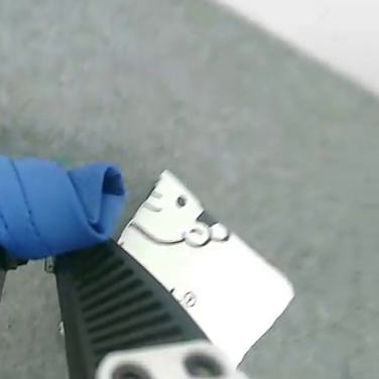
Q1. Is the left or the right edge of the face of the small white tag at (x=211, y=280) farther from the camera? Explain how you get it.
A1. Normal (right, down, forward): (0.59, -0.20, -0.78)
Result: right

